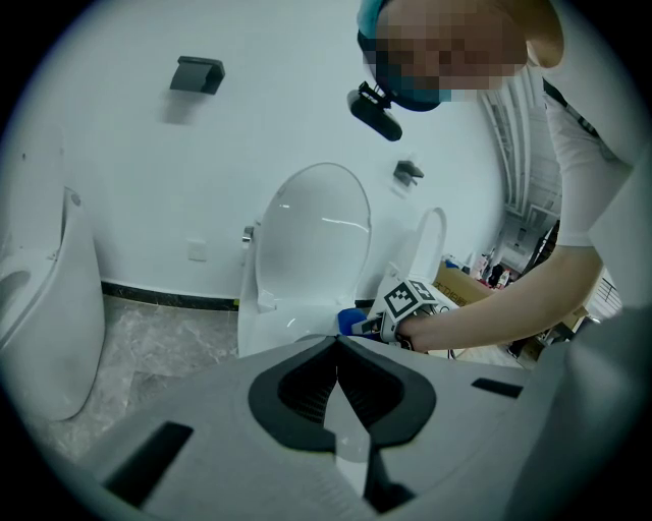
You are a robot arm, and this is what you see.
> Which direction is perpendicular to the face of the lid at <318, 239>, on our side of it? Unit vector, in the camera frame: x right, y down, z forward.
[0.41, 0.26, -0.87]
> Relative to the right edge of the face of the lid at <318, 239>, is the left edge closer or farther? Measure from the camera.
closer
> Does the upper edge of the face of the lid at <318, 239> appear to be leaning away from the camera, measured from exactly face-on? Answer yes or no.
no
